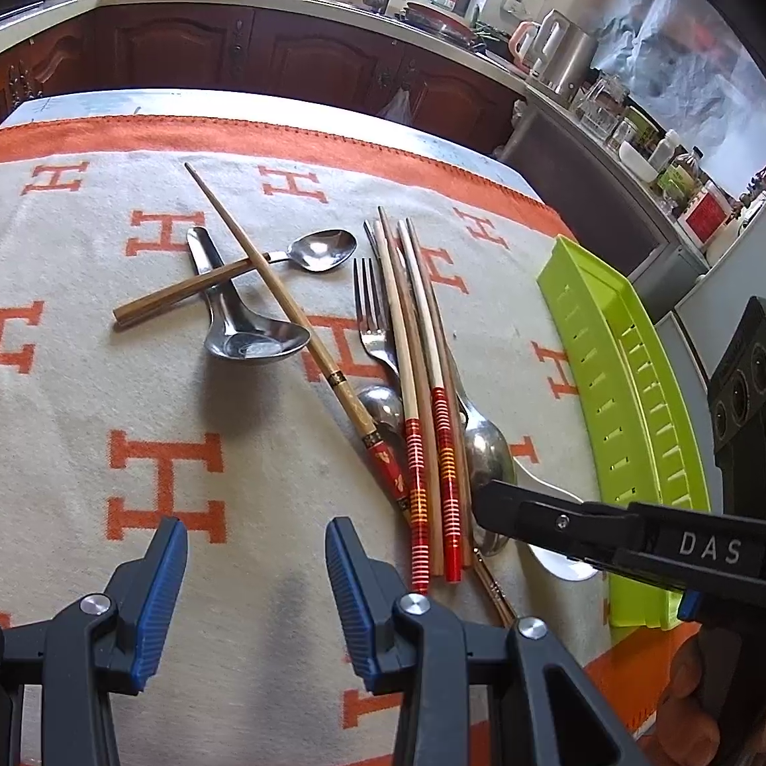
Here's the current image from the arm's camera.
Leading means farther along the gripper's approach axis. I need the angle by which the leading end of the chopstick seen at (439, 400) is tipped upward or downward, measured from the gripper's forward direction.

46 degrees upward.

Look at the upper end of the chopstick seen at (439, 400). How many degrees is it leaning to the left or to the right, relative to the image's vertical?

8 degrees to the left.

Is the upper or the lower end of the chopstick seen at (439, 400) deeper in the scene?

The upper end.

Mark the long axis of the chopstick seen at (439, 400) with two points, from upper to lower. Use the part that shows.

(401, 221) and (453, 582)

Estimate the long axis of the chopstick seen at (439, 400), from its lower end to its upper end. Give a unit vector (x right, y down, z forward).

x=-0.06, y=-0.83, z=0.56

